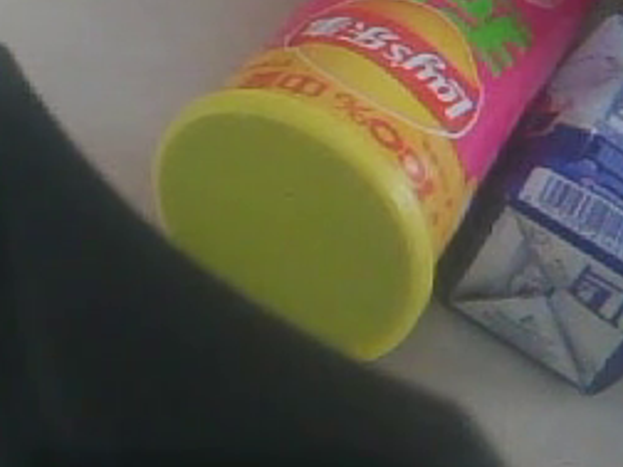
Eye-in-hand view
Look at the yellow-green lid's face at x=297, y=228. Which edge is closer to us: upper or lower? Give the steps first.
Normal (right, down, forward): (-0.41, 0.56, -0.72)
Result: Upper.
